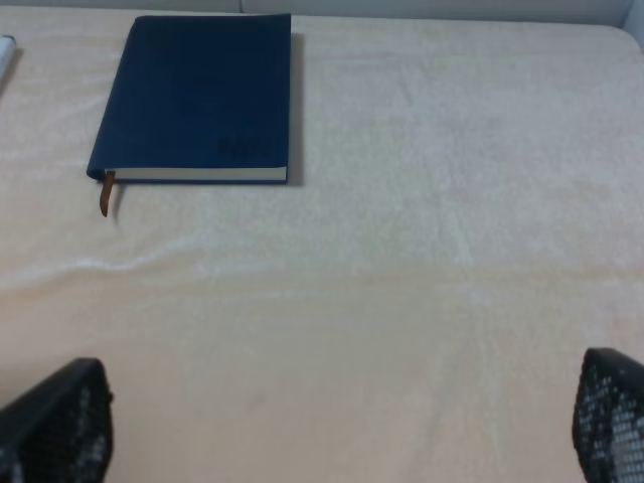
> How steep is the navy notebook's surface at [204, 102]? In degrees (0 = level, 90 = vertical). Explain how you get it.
Normal (right, down, forward): (0.01, -0.62, -0.78)
Up: (0.03, -0.62, -0.79)
Result: 1°
